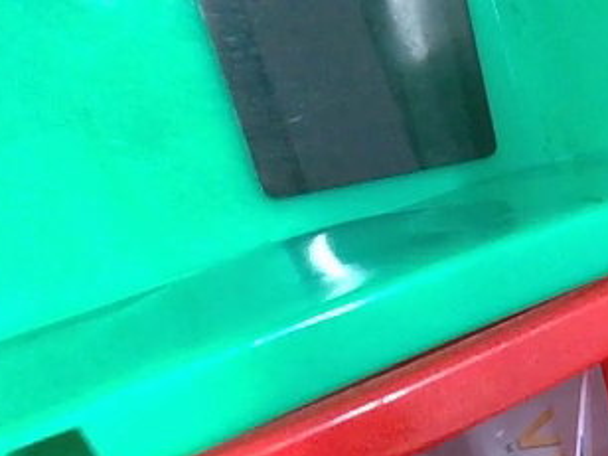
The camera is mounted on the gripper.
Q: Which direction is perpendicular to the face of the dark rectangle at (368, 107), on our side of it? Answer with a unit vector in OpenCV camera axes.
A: [0.25, -0.02, -0.97]
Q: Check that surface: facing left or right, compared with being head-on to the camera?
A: right
